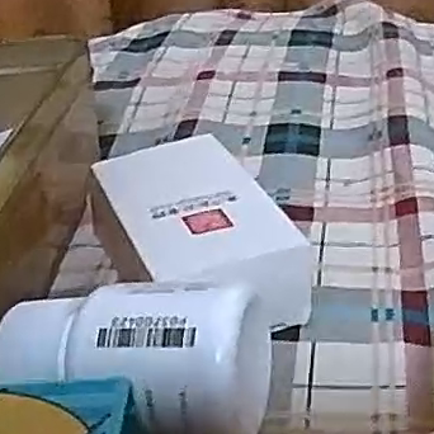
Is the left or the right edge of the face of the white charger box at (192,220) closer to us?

right

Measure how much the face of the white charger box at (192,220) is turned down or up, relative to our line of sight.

up by 60°

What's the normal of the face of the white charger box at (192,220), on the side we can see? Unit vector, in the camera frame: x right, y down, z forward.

(-0.09, -0.87, -0.49)

